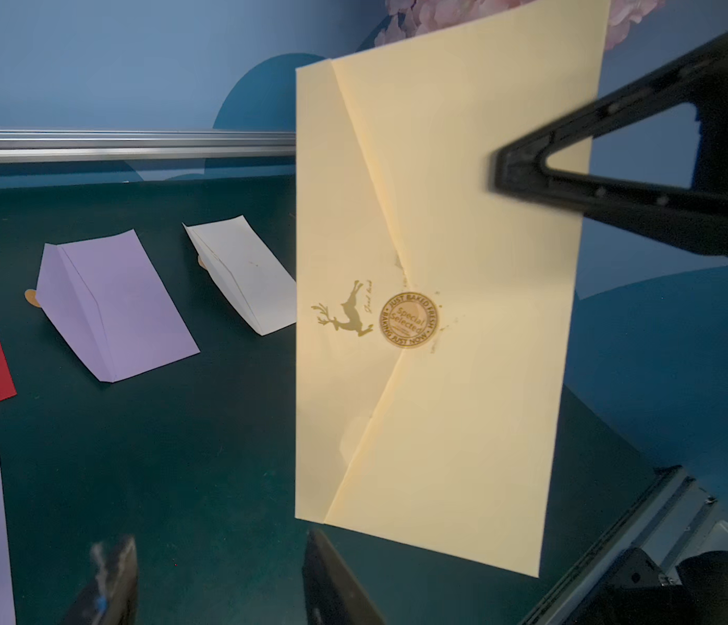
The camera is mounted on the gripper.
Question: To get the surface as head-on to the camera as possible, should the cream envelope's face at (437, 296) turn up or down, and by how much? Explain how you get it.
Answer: Normal (right, down, forward): (-0.02, 0.11, -0.99)
Result: Turn it up by 5 degrees

